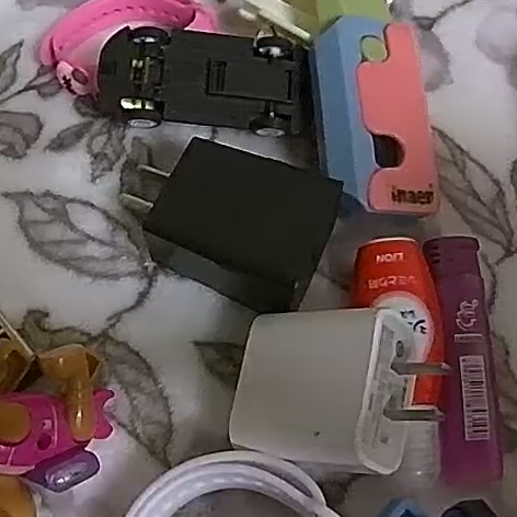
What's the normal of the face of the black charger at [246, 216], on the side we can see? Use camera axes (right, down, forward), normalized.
x=-0.04, y=-0.44, z=-0.90
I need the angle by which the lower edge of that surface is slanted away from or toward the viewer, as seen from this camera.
toward the viewer by 30 deg
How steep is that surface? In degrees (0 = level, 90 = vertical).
6 deg
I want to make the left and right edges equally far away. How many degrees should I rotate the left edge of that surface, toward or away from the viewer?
turn it toward the viewer by 4 deg
